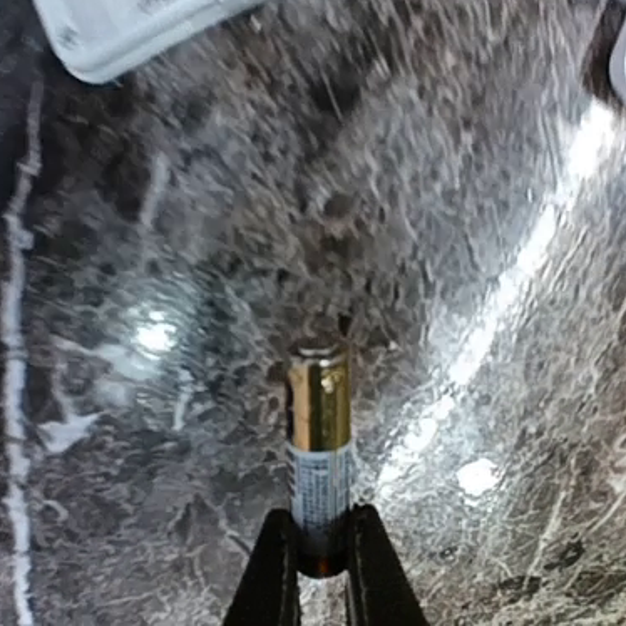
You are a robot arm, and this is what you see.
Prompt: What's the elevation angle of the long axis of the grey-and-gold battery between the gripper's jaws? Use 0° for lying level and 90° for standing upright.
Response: 2 deg.

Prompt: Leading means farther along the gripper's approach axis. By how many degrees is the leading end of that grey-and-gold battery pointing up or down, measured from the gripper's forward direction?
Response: Up by 73 deg.

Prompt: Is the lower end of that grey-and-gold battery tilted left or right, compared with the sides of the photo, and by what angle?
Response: Right by 1 deg.

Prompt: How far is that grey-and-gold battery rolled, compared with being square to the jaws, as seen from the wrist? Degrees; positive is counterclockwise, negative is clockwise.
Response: 0

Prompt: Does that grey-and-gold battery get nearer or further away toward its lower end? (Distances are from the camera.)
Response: Further away.

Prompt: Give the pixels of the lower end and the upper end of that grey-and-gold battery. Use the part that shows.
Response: (322, 576) and (319, 340)

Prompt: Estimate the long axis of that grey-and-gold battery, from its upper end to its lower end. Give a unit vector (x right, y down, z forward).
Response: (0.02, 0.96, 0.27)

